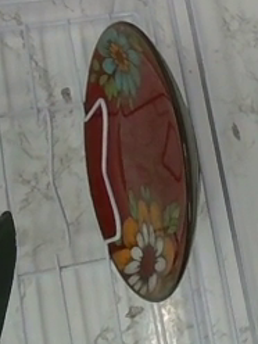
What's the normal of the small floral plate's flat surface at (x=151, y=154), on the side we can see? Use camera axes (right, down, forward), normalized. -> [-0.94, 0.19, -0.28]
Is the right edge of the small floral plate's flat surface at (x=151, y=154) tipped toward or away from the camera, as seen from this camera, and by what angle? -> 71 degrees toward
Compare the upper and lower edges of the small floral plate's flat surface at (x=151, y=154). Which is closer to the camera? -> Upper
